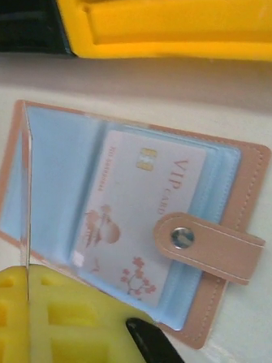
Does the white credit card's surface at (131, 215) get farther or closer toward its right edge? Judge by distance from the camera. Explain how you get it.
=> Normal (right, down, forward): x=-0.34, y=-0.04, z=-0.94
Result: closer
